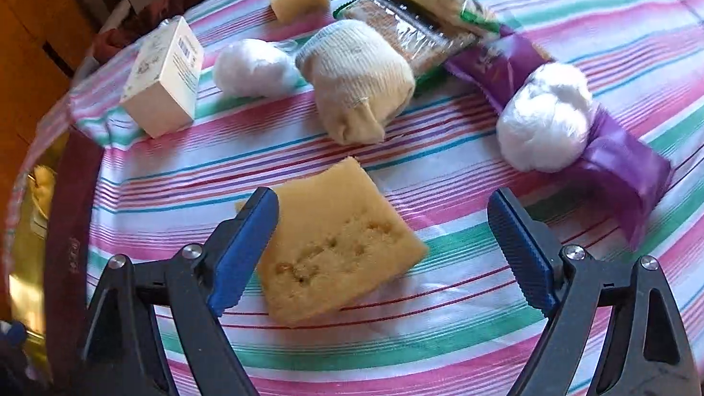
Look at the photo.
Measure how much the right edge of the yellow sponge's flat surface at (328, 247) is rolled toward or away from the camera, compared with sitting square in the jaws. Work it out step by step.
Normal (right, down, forward): [-0.16, -0.24, -0.96]
Line between the fingertips: [1.00, 0.02, -0.10]
Result: 4 degrees toward the camera.

